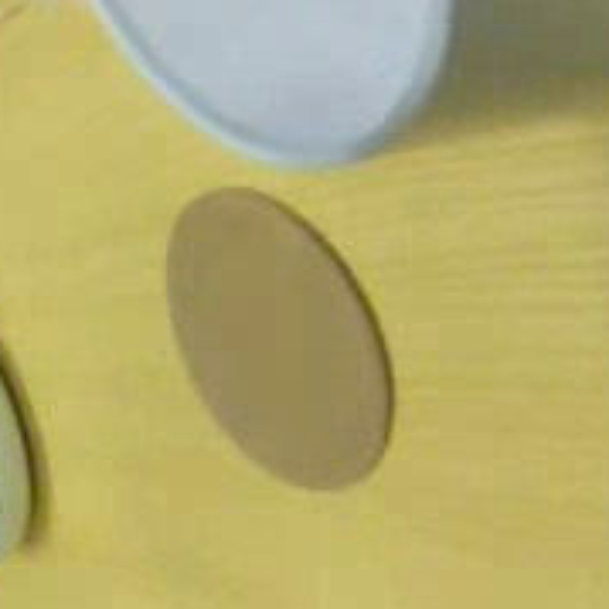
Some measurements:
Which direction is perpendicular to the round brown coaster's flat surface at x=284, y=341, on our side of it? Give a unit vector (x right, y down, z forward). [-0.78, 0.32, -0.55]
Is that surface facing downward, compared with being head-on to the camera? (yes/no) Yes.
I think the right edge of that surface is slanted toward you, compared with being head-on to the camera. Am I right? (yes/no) Yes.
